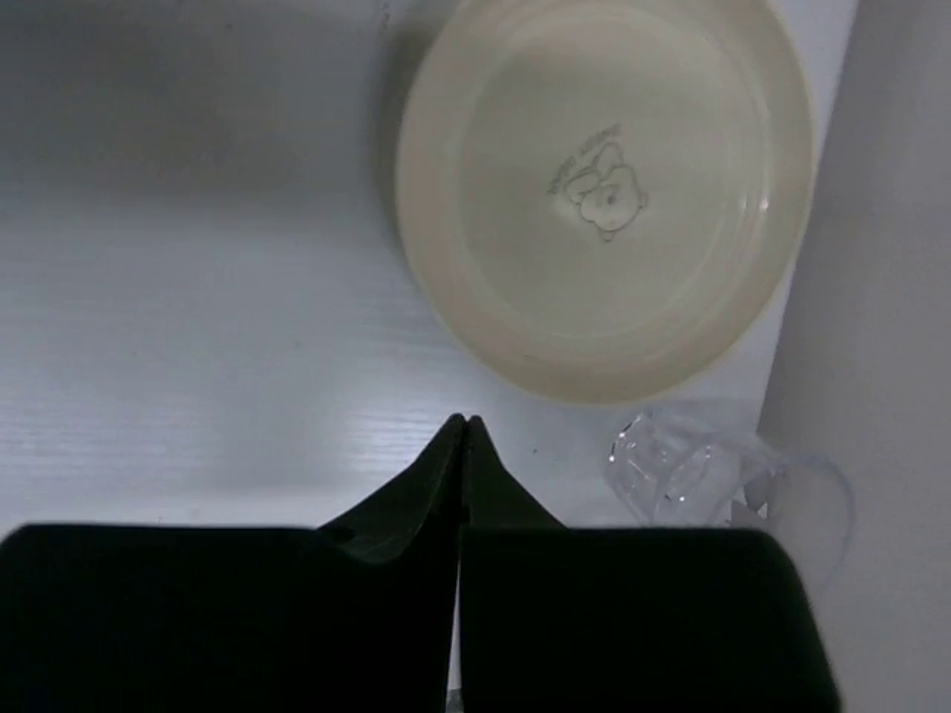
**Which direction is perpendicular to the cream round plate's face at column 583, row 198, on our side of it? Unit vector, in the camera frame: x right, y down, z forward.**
x=0.24, y=0.30, z=-0.92

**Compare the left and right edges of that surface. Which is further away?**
right

